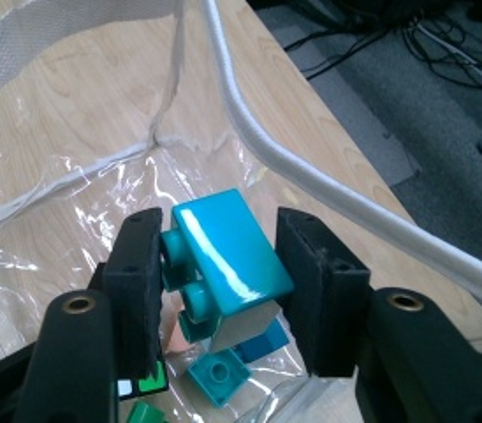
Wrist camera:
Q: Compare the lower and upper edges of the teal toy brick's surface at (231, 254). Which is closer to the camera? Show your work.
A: Normal (right, down, forward): (0.19, -0.59, -0.79)
Result: lower
